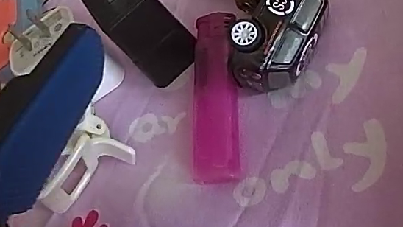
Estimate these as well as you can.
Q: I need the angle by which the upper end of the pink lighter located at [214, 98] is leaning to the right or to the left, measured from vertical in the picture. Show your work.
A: Ends: upper [213, 13]; lower [217, 183]
Result: to the left by 2°
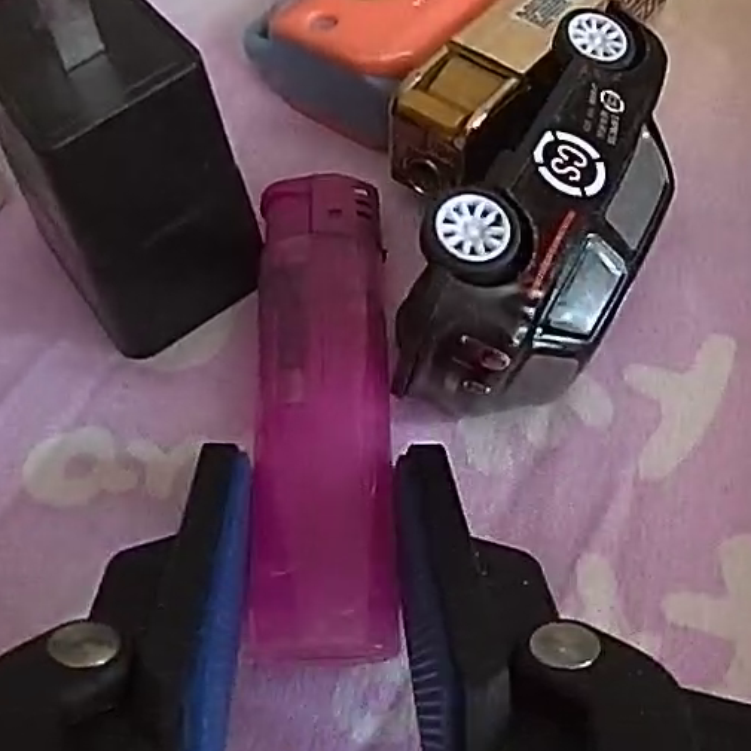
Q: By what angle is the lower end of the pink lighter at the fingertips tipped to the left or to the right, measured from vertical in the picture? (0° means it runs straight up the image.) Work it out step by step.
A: Ends: lower [318, 663]; upper [322, 174]
Result: to the left by 1°
